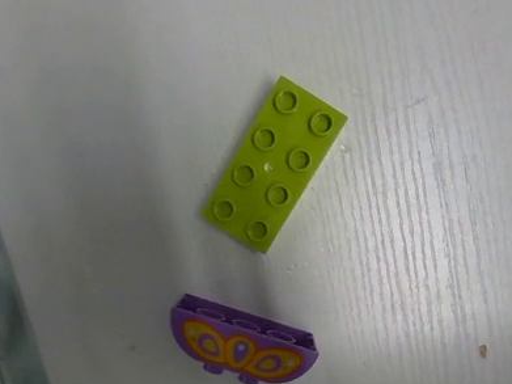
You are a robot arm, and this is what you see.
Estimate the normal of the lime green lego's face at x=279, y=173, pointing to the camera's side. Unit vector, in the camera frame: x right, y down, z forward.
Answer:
x=-0.11, y=0.01, z=-0.99
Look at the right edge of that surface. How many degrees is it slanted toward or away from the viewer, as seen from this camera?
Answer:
toward the viewer by 4°
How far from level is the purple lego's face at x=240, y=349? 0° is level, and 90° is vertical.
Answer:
5°
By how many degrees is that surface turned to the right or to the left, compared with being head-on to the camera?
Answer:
to the left by 6°
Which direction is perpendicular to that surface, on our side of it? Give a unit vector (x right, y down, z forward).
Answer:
x=-0.08, y=-0.02, z=-1.00
